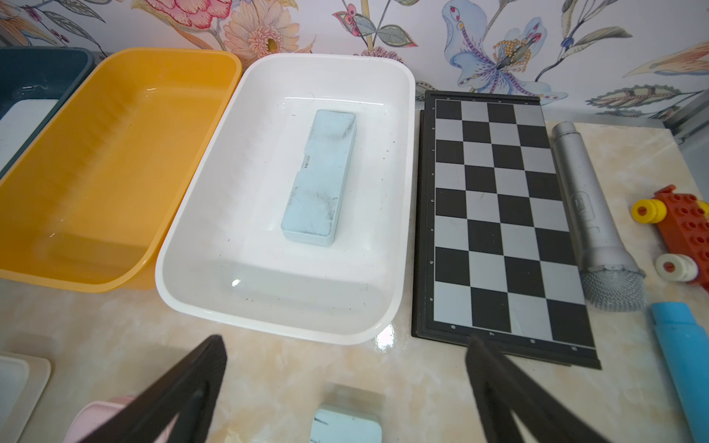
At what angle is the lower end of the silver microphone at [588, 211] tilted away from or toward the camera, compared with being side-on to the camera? 32 degrees toward the camera
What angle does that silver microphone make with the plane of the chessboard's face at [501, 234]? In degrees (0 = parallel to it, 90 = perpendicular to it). 5 degrees
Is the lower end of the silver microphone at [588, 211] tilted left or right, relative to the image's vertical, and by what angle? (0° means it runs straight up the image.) 17 degrees right
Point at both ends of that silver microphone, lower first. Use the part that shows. [620, 311] and [561, 122]
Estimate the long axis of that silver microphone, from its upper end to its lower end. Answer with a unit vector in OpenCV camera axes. x=-0.18, y=0.86, z=-0.47
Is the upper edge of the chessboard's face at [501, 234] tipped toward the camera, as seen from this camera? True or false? False
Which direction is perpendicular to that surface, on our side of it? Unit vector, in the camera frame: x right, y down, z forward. x=-0.05, y=-0.42, z=-0.91
